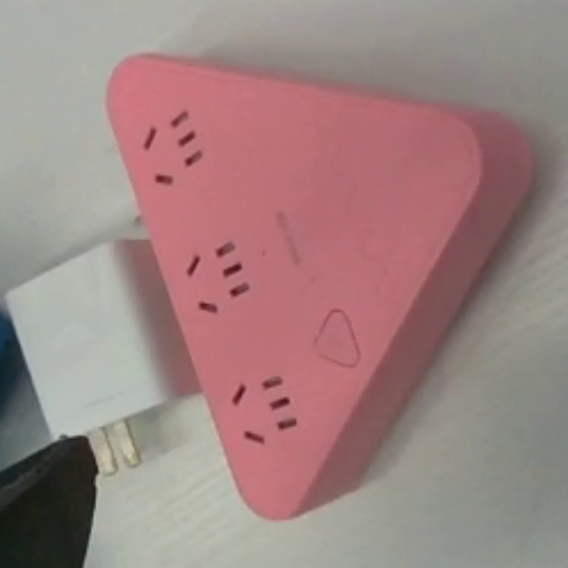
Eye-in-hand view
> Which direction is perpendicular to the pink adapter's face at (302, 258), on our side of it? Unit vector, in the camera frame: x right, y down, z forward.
x=-0.61, y=0.11, z=-0.79
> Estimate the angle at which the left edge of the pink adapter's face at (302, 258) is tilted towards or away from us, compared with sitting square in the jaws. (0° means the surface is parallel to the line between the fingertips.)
away by 33°
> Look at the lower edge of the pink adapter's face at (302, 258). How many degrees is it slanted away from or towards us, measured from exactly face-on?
away by 6°
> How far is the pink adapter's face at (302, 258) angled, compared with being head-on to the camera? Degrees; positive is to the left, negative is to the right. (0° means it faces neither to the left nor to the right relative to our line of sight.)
36
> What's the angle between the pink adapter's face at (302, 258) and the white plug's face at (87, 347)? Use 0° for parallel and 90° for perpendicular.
10°
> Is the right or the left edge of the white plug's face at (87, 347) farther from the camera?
left
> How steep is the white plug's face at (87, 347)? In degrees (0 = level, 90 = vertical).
2°
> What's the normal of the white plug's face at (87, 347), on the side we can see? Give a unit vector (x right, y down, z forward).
x=-0.49, y=0.02, z=-0.87
